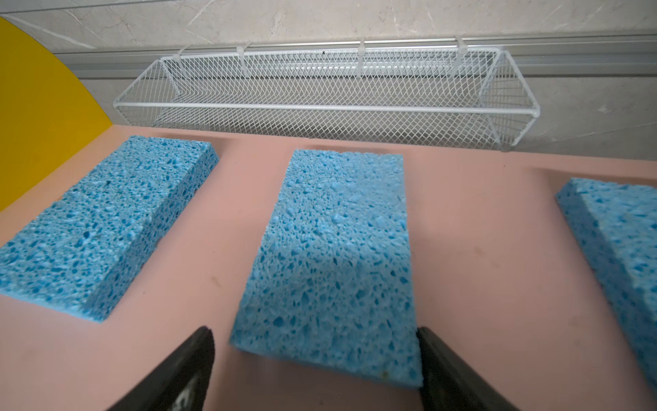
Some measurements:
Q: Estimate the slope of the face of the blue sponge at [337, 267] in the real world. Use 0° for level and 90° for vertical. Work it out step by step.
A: Normal (right, down, forward): x=-0.03, y=-0.64, z=-0.77
Up: x=-0.03, y=-0.64, z=-0.77
Result: 0 deg.
